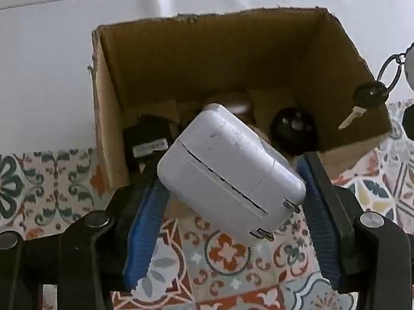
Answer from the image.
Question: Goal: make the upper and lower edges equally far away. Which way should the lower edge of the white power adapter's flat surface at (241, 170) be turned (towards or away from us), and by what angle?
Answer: turn it 20 degrees towards us

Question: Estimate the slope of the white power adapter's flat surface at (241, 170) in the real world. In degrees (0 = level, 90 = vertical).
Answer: 38 degrees

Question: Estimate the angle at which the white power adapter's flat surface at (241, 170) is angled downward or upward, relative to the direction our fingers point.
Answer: 12 degrees upward

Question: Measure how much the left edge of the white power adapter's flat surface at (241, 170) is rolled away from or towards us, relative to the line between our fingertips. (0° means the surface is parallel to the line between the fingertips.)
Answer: 1 degree away from us

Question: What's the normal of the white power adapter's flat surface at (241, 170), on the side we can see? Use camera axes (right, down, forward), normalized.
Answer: x=-0.09, y=0.29, z=-0.95

